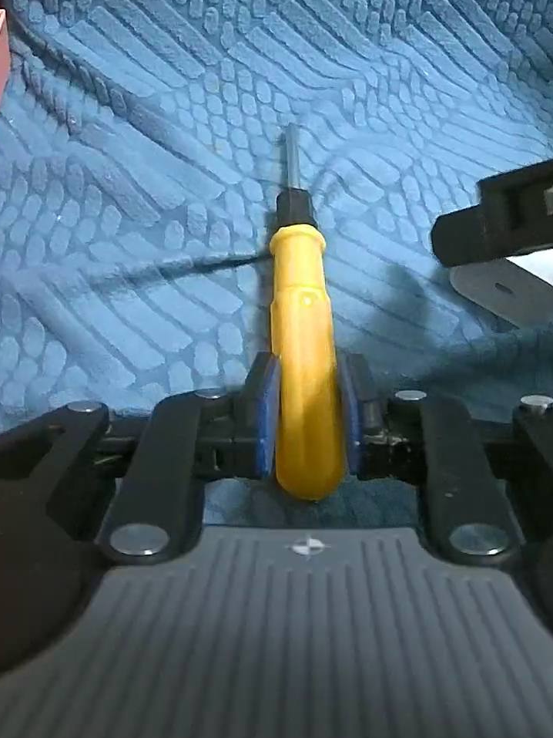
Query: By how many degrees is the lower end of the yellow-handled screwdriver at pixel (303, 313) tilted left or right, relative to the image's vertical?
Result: Right by 4°
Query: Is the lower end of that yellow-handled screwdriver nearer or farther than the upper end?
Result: Nearer
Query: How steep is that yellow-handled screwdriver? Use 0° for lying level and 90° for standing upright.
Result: 10°
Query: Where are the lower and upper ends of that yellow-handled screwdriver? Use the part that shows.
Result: (317, 500) and (290, 125)
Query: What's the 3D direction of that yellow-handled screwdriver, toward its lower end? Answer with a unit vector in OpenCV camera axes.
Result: x=0.02, y=0.79, z=-0.61
